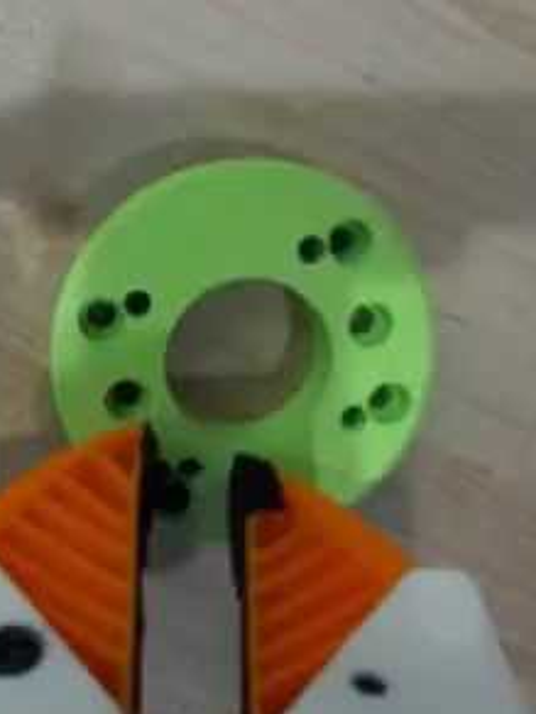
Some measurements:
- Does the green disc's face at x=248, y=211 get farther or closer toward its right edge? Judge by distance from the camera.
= farther
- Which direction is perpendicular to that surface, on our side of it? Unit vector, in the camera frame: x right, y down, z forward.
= [0.19, 0.21, -0.96]
